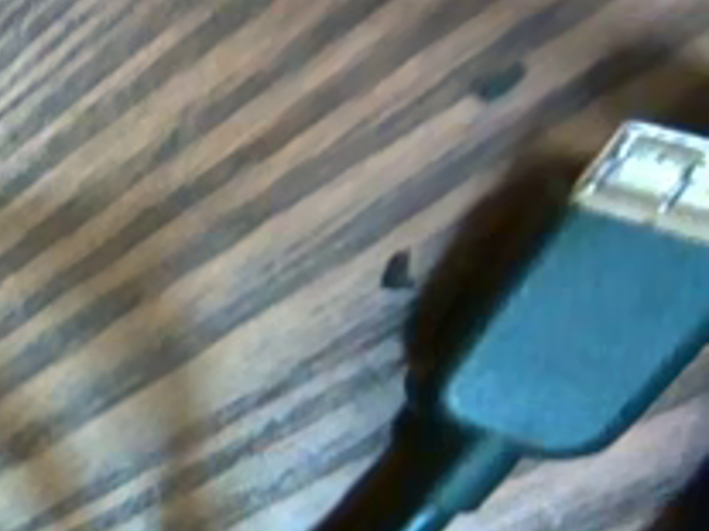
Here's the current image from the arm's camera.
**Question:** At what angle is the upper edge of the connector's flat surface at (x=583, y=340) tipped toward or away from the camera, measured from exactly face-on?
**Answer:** 19 degrees toward

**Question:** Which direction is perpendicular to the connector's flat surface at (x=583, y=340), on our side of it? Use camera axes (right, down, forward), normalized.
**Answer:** x=0.00, y=0.27, z=-0.96

